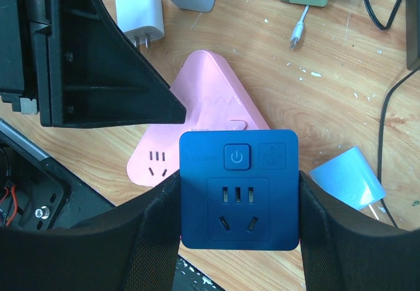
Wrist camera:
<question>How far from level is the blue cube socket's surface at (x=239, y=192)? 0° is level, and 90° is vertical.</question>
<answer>11°</answer>
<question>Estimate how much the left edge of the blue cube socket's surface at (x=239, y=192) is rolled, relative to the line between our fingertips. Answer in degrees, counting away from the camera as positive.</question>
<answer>4</answer>
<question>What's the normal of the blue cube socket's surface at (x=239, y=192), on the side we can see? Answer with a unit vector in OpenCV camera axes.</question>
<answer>[-0.23, 0.04, -0.97]</answer>
